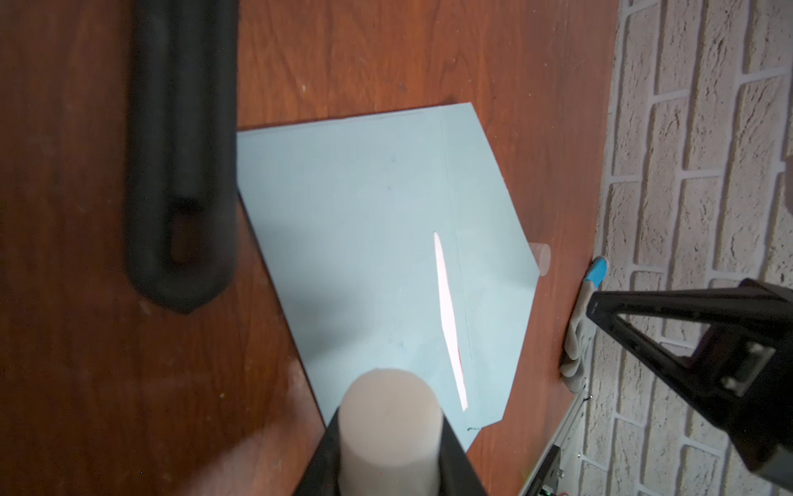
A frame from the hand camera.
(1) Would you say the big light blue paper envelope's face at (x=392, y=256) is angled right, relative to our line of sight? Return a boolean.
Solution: true
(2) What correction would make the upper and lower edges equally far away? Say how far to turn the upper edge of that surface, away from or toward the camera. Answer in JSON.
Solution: {"turn": "away", "degrees": 7}
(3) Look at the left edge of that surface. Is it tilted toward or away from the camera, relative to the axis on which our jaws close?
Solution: toward
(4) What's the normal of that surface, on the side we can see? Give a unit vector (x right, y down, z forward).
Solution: [0.71, 0.07, -0.70]
